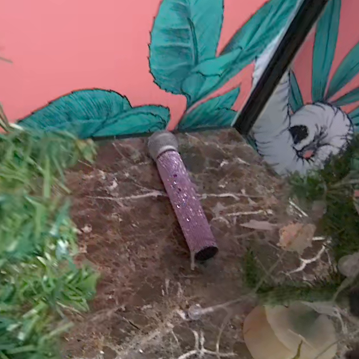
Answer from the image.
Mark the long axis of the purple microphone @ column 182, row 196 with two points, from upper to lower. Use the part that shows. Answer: column 155, row 132 and column 208, row 259
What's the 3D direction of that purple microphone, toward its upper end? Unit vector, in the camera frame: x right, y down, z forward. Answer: [-0.33, -0.70, 0.63]
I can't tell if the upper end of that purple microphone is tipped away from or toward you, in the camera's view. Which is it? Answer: away
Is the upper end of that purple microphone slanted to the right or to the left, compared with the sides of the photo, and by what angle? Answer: 22° left
